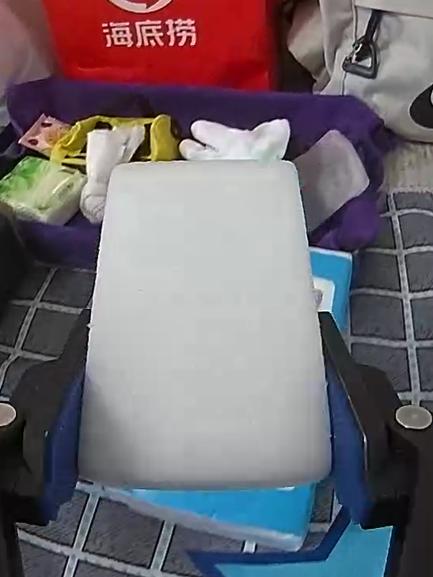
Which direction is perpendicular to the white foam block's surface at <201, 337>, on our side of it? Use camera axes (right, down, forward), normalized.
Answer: [-0.01, -0.44, -0.90]
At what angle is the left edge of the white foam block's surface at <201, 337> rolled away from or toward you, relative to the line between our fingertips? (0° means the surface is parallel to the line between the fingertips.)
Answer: 2° away
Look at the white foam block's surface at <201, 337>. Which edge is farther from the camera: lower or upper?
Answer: upper
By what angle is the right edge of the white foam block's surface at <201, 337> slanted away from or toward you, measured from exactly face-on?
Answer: 2° toward
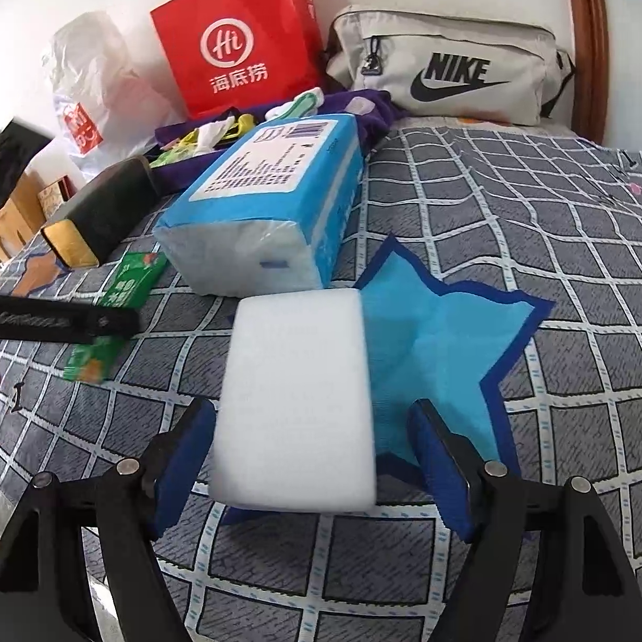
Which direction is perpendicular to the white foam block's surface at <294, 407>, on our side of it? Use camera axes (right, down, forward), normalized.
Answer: [-0.16, -0.56, -0.82]
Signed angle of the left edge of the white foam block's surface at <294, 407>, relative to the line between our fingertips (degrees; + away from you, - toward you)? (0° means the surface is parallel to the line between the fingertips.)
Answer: 11
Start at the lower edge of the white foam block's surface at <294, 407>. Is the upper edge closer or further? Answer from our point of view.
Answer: further
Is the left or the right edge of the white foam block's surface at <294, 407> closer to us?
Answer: right
